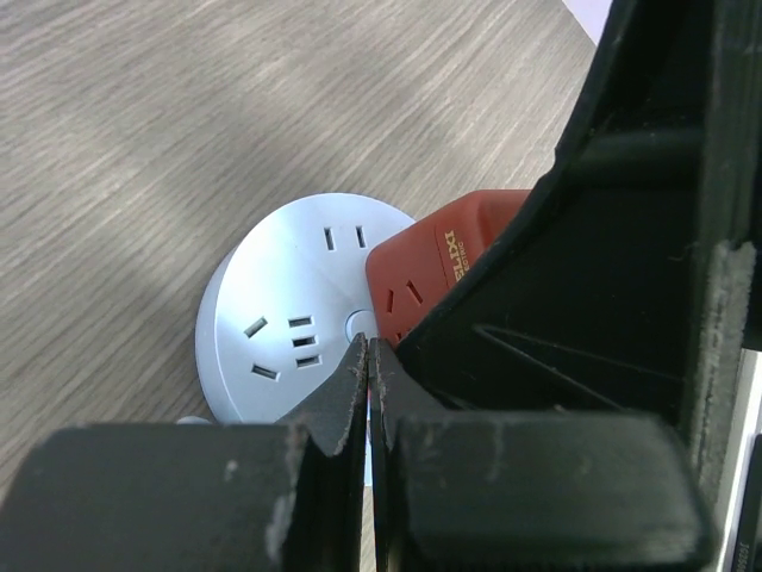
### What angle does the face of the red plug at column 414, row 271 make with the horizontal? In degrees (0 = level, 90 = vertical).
86°

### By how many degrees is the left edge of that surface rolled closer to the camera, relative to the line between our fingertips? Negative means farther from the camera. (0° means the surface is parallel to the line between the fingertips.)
-56

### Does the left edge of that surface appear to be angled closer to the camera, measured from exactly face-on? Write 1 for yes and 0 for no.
0

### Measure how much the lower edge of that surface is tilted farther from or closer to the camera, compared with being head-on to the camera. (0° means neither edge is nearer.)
8° farther from the camera

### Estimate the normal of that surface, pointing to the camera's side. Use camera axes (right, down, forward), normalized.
[-0.82, 0.11, -0.56]

